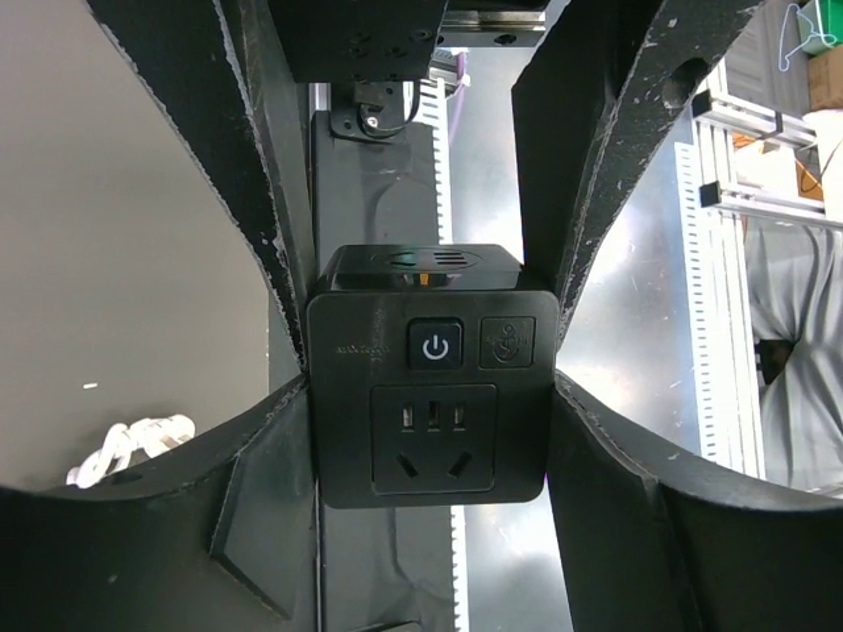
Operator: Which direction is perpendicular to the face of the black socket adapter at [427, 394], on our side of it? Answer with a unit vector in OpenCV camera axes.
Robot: x=0.04, y=0.25, z=-0.97
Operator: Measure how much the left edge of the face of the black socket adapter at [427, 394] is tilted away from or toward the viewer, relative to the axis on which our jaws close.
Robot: 4° toward.
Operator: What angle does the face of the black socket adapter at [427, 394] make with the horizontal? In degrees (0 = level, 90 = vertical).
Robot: 32°.
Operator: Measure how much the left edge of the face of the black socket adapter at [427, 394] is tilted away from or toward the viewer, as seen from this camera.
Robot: 3° toward.
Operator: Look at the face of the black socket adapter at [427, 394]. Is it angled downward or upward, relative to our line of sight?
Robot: Down.
